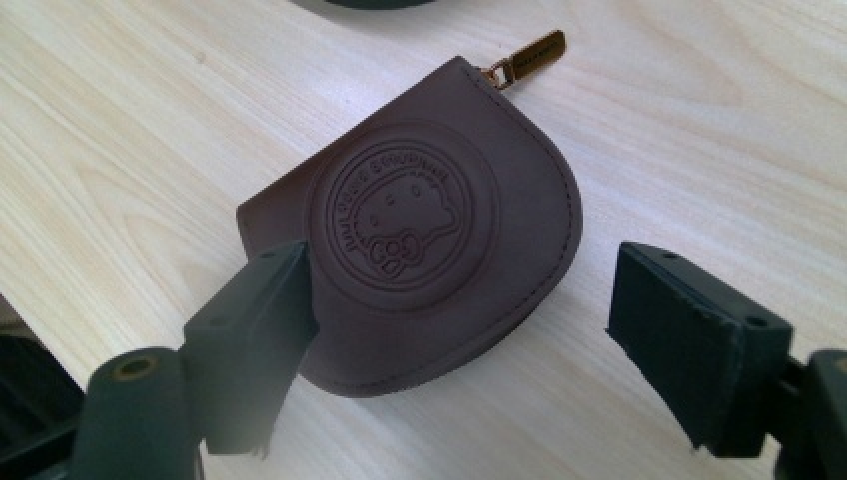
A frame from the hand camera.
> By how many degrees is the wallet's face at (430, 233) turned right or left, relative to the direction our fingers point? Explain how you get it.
Normal (right, down, forward): x=-0.21, y=-0.16, z=-0.96
Fingers: x=-0.01, y=-0.31, z=0.95
Result: 14° left
